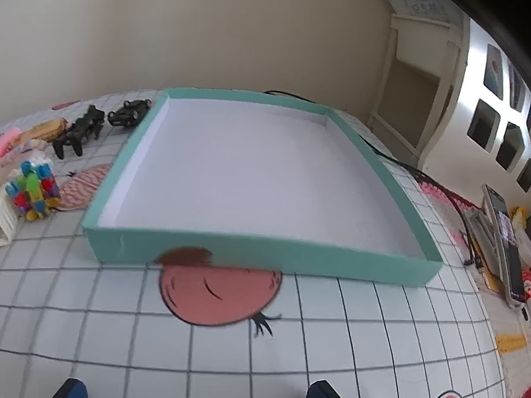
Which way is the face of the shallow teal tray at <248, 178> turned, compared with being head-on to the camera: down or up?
up
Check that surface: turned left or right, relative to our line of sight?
right
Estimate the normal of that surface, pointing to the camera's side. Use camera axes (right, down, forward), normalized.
x=0.18, y=-0.79, z=-0.59
